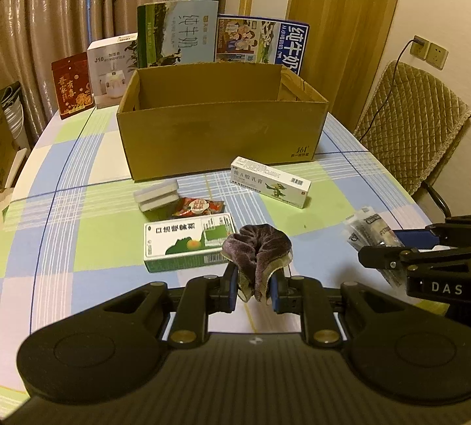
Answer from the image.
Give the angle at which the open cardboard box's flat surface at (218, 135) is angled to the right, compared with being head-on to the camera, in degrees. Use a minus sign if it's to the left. 12
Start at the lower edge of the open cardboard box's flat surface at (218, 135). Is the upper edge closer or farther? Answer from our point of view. Closer
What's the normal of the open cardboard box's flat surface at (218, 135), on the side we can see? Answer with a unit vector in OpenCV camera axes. x=0.24, y=0.77, z=-0.59
